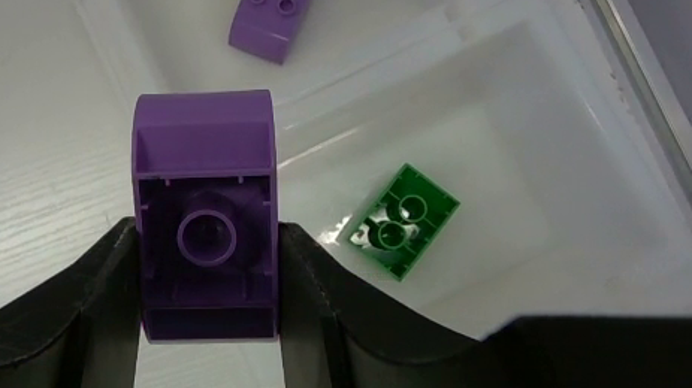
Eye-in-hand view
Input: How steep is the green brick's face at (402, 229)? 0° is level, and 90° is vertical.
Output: 6°.
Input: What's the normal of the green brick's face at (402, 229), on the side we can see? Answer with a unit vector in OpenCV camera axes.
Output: x=0.02, y=-0.09, z=-1.00
